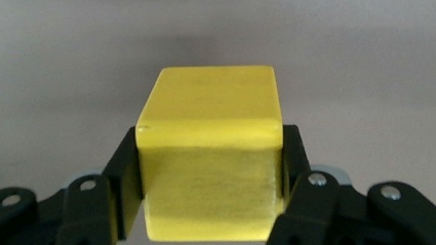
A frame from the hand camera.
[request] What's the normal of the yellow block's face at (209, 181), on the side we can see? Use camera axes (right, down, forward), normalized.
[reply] (-0.05, 0.48, -0.87)
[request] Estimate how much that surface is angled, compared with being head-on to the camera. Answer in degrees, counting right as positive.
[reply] -5
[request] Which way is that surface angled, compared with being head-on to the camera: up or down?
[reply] Down.
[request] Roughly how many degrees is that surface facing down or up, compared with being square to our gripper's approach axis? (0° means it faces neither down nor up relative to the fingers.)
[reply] Down by 5 degrees.
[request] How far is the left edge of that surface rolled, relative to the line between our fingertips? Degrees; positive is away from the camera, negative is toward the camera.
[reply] 1
